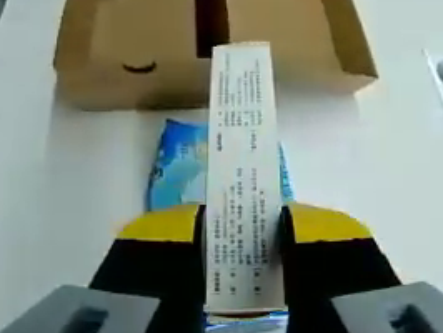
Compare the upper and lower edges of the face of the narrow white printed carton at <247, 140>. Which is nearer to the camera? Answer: the lower edge
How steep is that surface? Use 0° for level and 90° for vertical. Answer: 10 degrees
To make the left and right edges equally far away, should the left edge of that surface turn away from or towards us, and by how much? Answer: turn it 1 degree towards us
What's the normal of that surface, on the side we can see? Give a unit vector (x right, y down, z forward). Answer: [-0.07, -0.39, -0.92]
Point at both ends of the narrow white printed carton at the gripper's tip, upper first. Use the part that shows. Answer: <245, 41> and <238, 315>
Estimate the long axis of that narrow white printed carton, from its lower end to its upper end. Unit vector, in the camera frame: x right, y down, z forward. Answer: [0.05, -0.91, 0.42]
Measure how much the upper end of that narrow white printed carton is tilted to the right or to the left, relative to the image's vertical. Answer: 1 degree to the right
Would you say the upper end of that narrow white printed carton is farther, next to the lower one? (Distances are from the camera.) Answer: yes
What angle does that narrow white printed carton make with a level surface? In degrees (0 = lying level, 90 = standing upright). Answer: 9 degrees
